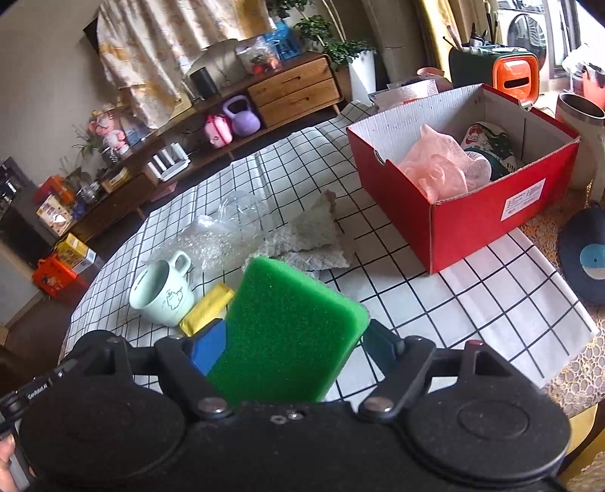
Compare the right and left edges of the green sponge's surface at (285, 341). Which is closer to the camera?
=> The right edge
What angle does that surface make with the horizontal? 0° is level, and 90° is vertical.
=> 30°
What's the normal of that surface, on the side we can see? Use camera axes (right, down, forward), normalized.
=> x=-0.35, y=-0.18, z=-0.92
